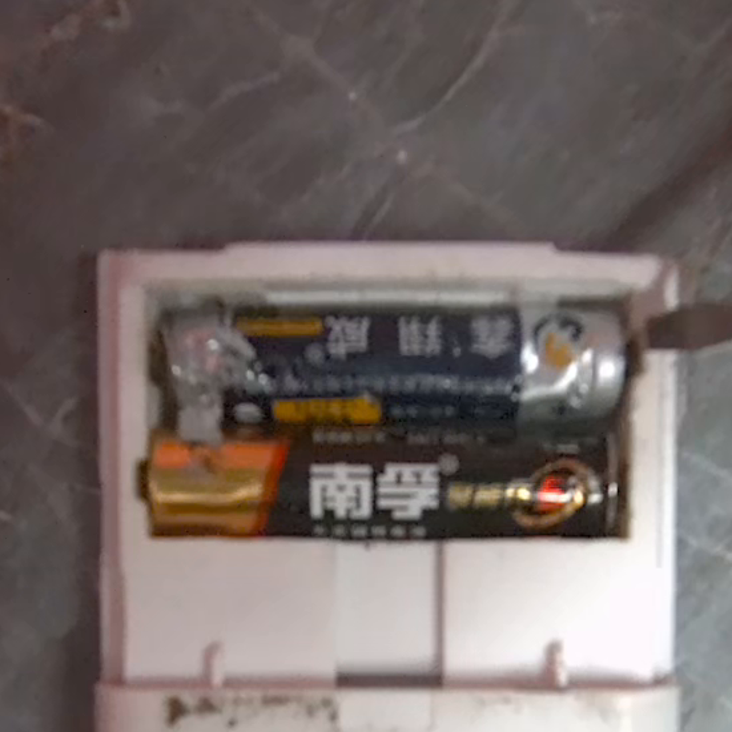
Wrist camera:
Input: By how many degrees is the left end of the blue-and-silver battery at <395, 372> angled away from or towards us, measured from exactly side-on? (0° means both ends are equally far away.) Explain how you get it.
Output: Ends: left <162, 372>; right <630, 372>
Axis, right to left (right, down, forward): [-1.00, 0.00, 0.00]
Result: 2° towards us
